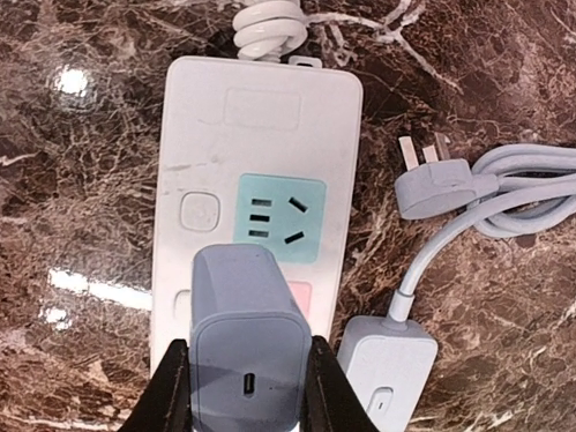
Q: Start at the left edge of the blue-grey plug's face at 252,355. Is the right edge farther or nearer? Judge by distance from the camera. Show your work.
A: Normal (right, down, forward): [0.22, 0.21, -0.95]
Result: Farther
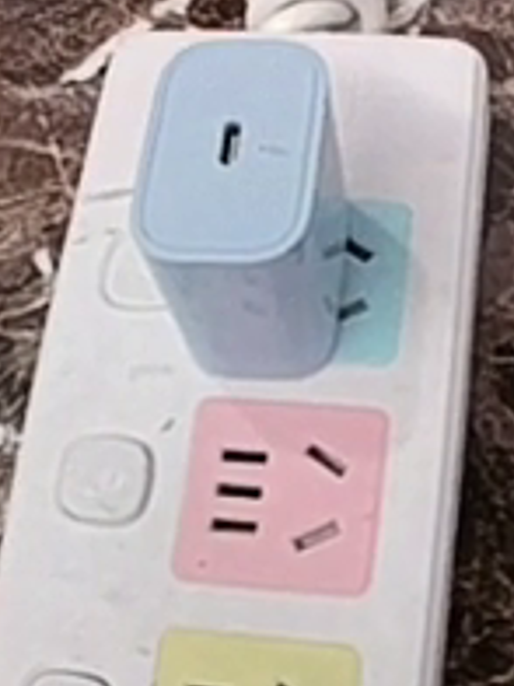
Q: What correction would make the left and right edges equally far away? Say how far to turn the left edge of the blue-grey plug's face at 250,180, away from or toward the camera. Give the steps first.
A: Normal (right, down, forward): [-0.15, -0.44, -0.89]
Result: Turn it 11° toward the camera
